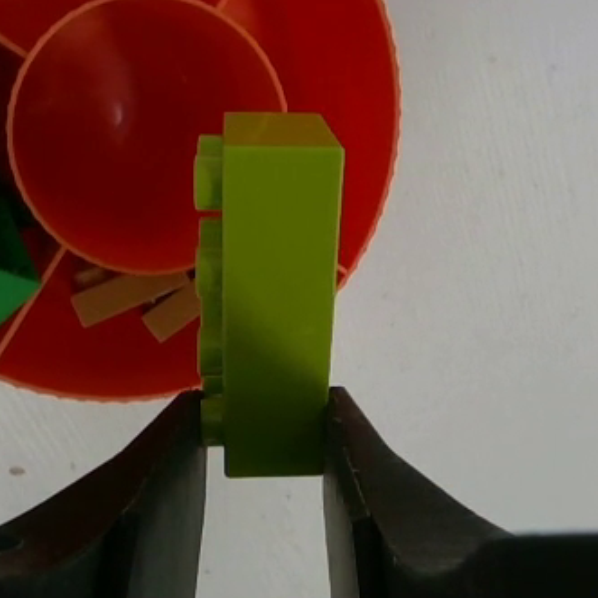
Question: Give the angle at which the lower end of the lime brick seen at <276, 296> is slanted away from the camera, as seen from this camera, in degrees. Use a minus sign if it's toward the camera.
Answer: 25

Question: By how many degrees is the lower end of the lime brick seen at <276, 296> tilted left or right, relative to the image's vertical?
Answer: Left by 2°

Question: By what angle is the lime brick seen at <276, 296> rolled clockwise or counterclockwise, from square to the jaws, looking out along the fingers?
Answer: Clockwise by 4°

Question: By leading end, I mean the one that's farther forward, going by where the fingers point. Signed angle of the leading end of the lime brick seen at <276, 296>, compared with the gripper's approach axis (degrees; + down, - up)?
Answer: -65

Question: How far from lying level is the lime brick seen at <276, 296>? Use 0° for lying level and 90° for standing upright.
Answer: 6°

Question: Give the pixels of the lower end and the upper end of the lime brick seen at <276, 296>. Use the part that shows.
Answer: <270, 476> and <283, 113>

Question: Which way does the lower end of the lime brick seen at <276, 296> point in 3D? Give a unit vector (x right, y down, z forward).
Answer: [-0.05, 0.91, 0.40]

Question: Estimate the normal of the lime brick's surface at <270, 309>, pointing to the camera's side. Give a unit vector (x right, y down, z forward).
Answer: [0.13, 0.40, -0.91]

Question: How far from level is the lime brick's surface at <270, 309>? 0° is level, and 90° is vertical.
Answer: 16°

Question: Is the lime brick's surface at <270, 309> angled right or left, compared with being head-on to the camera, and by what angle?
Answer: Right by 6°

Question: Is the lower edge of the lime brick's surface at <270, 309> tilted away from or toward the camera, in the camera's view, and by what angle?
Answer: Away by 25°

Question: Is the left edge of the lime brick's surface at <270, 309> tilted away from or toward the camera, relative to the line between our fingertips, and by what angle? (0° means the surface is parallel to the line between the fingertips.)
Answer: Toward by 7°

